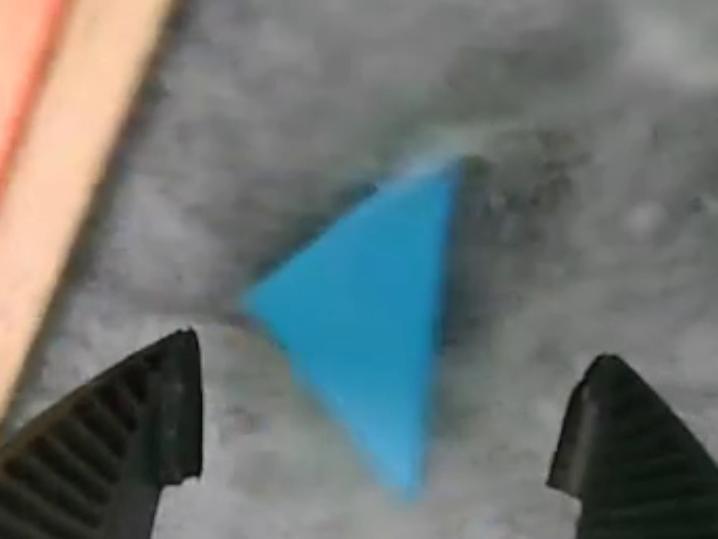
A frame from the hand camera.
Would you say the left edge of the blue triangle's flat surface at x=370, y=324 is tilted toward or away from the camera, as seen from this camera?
Away
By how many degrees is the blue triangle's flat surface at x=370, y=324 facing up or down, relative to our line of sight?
Down by 17 degrees
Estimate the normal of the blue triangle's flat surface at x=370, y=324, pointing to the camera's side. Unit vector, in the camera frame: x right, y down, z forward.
(-0.15, 0.24, -0.96)
